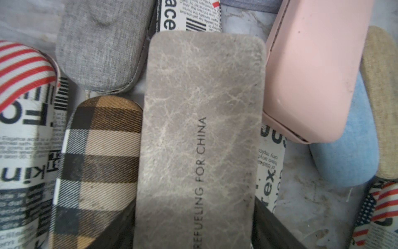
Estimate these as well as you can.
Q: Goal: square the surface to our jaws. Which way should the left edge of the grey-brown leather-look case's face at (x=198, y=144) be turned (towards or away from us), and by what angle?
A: turn it away from us by 1°
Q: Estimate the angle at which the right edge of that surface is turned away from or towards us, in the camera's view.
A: away by 1°
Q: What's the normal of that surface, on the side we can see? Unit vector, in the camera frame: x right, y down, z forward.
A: [0.03, 0.00, -1.00]
